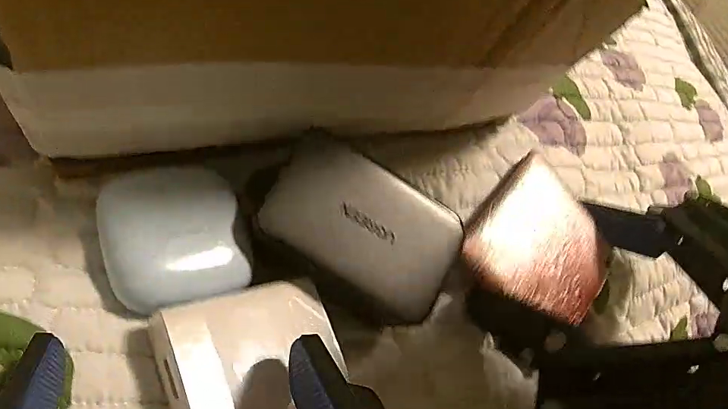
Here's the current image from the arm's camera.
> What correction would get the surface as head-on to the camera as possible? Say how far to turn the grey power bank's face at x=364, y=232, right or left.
Turn it 19° left
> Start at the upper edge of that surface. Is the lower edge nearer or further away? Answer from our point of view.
Nearer
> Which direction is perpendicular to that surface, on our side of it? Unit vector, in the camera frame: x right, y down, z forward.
(0.32, -0.27, -0.91)
